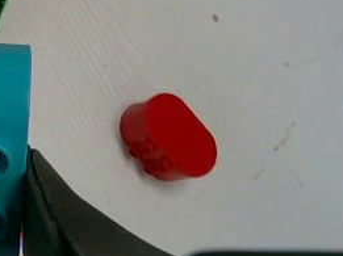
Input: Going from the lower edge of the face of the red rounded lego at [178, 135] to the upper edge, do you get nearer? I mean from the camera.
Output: no
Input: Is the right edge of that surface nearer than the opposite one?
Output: no
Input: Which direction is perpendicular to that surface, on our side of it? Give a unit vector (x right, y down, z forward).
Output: [0.55, -0.18, -0.81]
